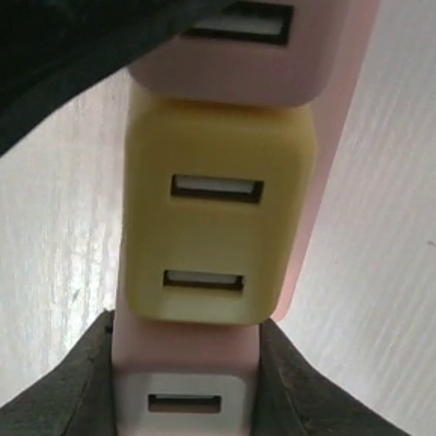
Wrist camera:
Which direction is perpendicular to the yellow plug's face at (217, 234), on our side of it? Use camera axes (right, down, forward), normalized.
(0.01, 0.62, -0.78)
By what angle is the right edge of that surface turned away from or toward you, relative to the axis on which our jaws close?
toward me by 1 degree
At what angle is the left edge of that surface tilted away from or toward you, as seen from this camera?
toward me by 1 degree
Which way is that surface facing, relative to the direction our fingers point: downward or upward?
upward
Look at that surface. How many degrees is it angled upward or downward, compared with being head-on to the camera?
downward by 40 degrees
